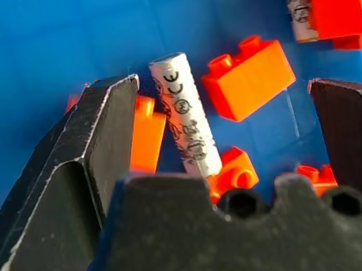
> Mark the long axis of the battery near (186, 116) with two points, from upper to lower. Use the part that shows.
(166, 56) and (206, 177)
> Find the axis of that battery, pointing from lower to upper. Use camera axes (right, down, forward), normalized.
[-0.30, -0.88, -0.37]
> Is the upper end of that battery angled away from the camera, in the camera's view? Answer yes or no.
no
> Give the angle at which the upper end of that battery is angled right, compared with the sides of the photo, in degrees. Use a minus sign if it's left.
-18
